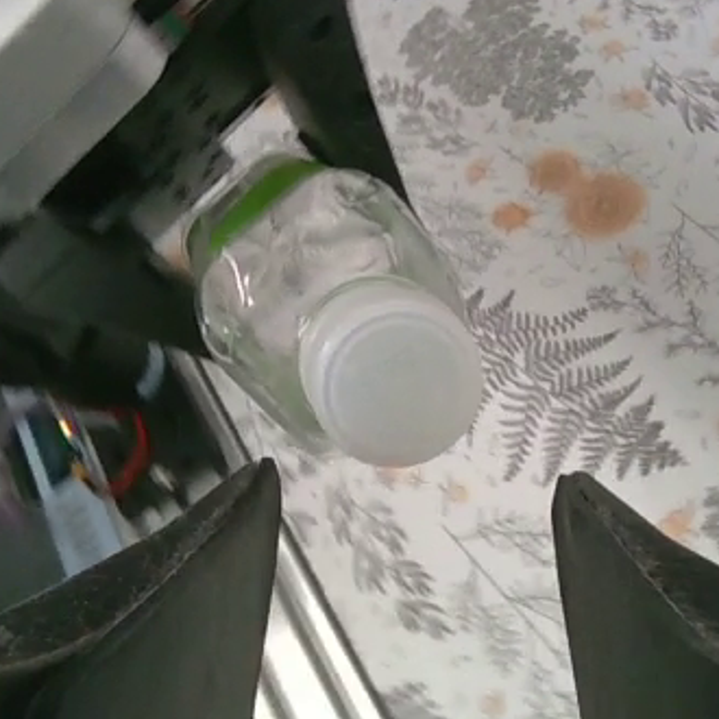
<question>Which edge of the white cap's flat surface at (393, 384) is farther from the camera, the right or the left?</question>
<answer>The right edge</answer>
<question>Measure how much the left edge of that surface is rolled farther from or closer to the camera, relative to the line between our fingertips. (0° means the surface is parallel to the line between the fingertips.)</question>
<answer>Closer to the camera by 12 degrees</answer>
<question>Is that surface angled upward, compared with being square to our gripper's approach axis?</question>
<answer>Yes</answer>
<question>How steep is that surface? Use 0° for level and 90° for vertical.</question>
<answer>48 degrees</answer>
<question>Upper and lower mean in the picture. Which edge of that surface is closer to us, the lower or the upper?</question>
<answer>The upper edge</answer>
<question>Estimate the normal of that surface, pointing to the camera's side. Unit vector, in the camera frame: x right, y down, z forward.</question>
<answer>x=0.13, y=0.16, z=-0.98</answer>
